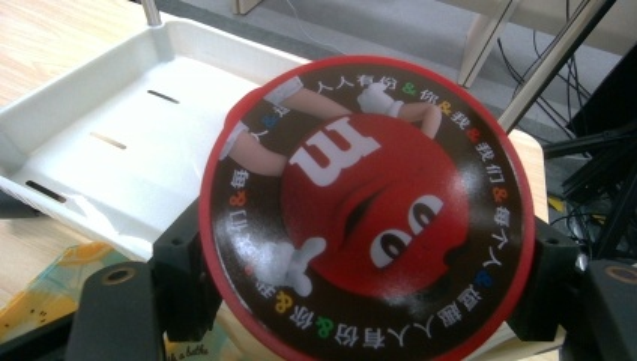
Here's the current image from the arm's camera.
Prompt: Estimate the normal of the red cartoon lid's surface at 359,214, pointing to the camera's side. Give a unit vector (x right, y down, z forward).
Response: [0.02, -0.30, -0.95]

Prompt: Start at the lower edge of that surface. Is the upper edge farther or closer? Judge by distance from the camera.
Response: farther

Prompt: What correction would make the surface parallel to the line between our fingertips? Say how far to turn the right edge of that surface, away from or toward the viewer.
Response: 0°

